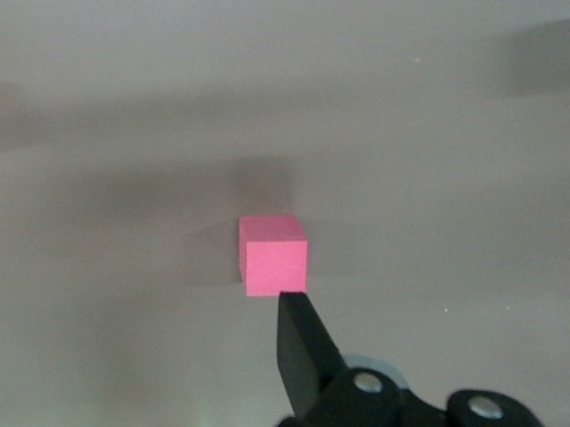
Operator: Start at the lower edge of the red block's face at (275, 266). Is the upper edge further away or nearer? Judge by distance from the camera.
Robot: Nearer
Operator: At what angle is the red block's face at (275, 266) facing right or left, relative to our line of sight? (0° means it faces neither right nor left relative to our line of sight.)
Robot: 11 deg right
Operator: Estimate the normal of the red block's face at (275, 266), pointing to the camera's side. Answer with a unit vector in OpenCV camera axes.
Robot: x=0.18, y=0.40, z=-0.90
